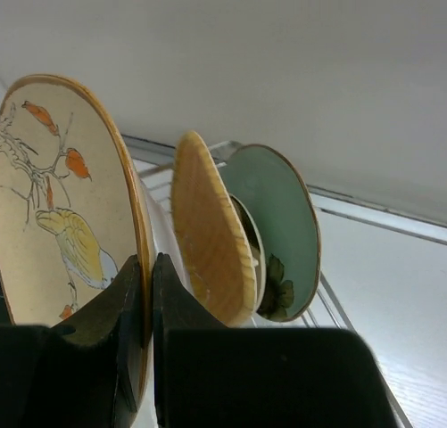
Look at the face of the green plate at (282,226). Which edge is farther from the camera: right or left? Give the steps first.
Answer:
Normal (right, down, forward): (-0.87, 0.15, -0.47)
Result: left
